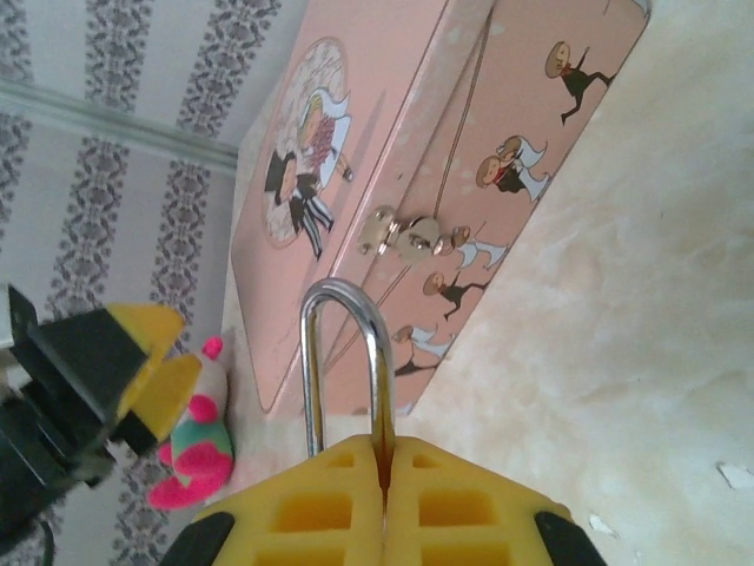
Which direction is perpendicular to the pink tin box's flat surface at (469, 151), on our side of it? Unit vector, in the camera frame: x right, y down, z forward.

(0.39, 0.56, -0.73)

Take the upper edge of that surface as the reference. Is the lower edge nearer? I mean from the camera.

No.

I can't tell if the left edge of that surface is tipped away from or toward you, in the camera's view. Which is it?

Toward.

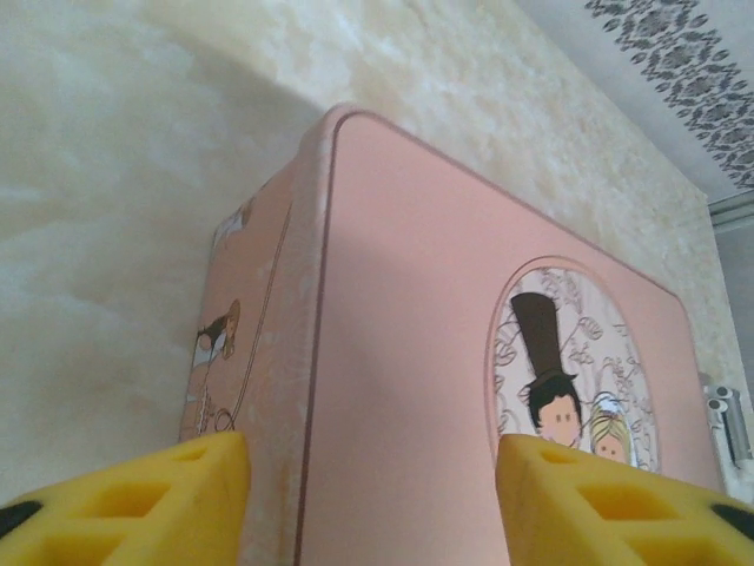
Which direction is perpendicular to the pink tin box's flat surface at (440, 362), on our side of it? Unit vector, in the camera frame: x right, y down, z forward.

(0.64, -0.25, -0.73)

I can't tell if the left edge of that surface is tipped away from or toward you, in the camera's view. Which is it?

Toward.

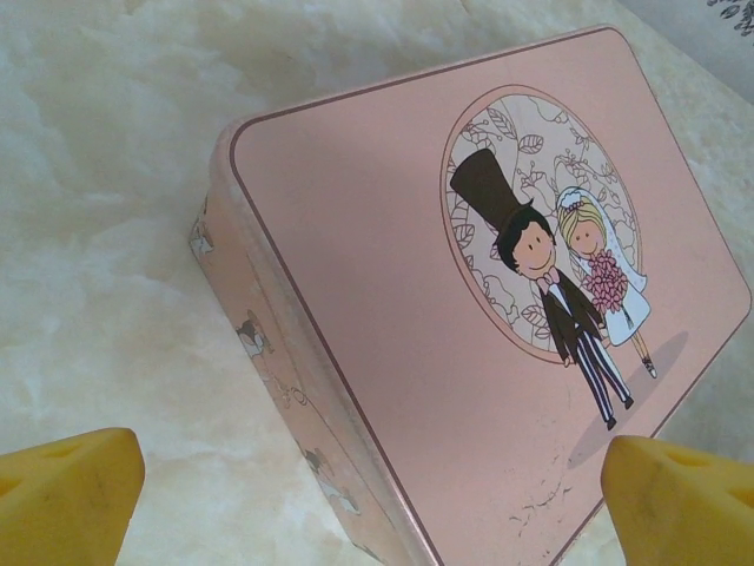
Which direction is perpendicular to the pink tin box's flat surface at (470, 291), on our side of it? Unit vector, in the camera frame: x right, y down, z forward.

(0.48, -0.21, -0.85)

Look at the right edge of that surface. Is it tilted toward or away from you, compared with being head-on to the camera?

Away.

